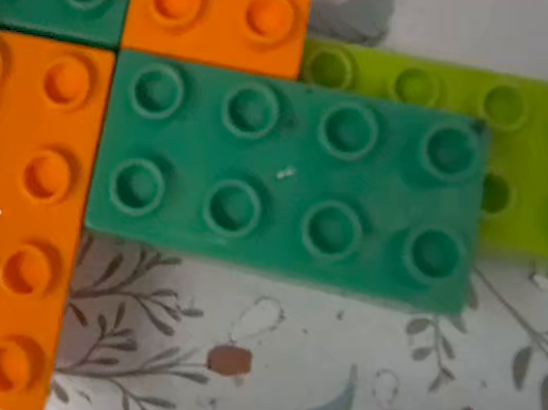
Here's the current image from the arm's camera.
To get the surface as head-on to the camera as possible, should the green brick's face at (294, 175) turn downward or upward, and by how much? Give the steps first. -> Normal (right, down, forward): (0.25, -0.06, -0.97)
Result: Turn it down by 6°
